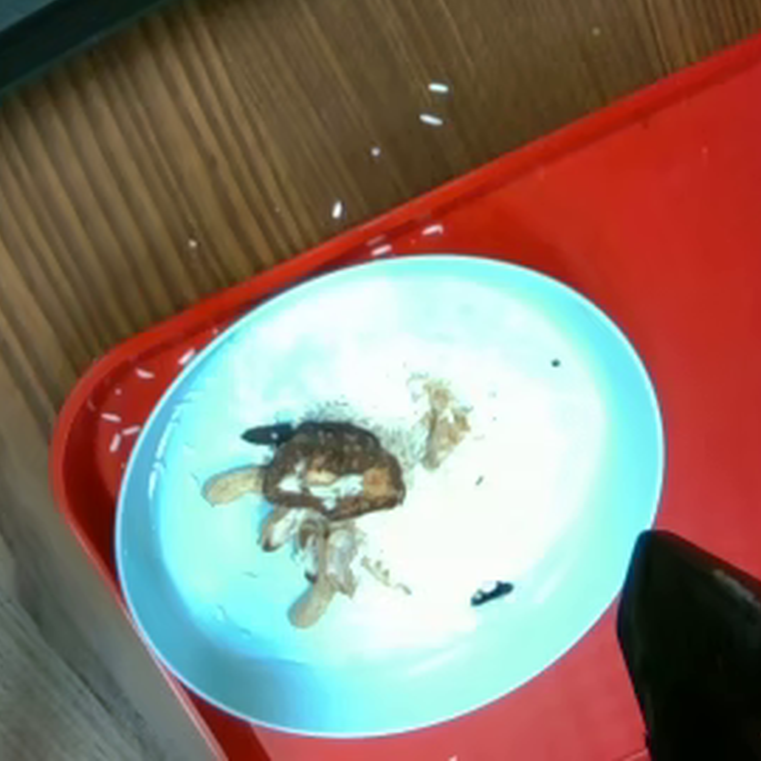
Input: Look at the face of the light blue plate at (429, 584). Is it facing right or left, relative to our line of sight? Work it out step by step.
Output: Normal (right, down, forward): x=0.28, y=0.46, z=-0.84
Result: right
